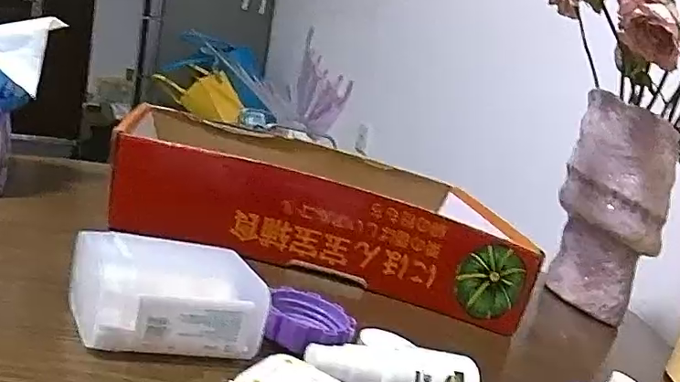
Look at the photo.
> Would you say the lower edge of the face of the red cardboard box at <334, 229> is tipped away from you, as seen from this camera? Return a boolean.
true
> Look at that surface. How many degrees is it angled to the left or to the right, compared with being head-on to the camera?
right by 9°
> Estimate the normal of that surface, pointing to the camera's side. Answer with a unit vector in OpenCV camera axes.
[0.16, 0.25, -0.96]
